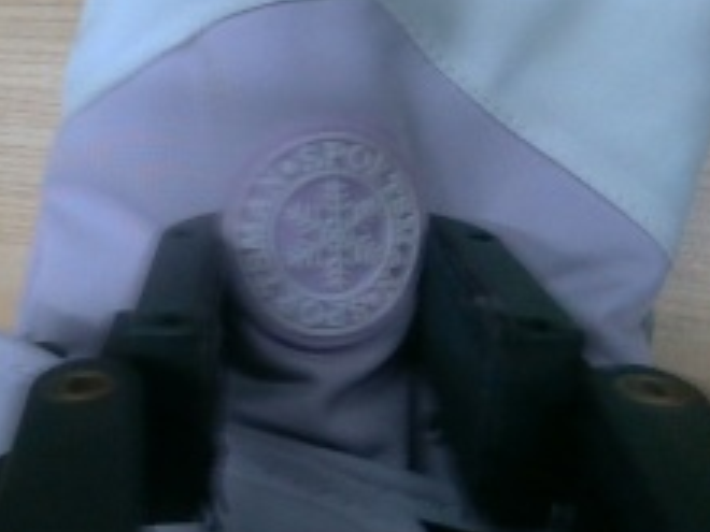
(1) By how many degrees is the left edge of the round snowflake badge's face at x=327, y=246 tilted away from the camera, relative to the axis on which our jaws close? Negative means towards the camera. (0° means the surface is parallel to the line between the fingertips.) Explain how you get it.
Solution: Normal (right, down, forward): [0.13, -0.10, -0.99]
Line between the fingertips: [0.99, 0.00, 0.15]
Result: 1
